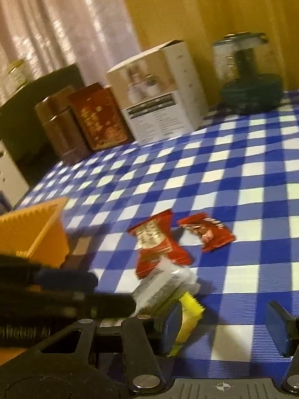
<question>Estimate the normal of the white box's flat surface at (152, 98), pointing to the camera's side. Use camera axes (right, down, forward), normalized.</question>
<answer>[-0.38, 0.62, -0.69]</answer>
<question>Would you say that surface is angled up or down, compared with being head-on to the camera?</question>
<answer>Down.</answer>
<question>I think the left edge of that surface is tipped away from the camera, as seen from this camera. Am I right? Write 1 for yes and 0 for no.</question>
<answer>1</answer>
